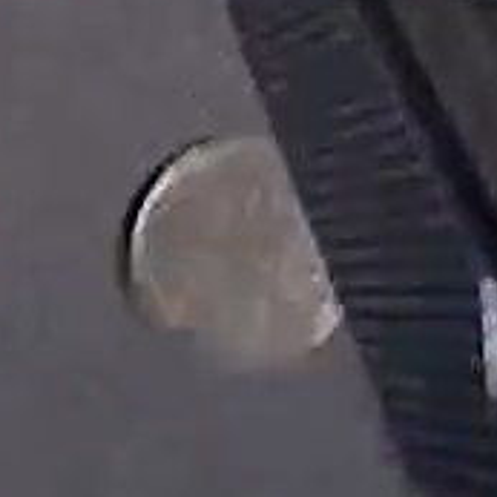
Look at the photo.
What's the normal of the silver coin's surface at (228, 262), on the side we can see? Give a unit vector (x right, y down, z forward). (0.07, -0.25, -0.97)
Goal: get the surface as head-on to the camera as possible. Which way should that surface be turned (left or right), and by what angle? turn it 4° left
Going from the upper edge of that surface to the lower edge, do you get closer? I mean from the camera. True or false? true
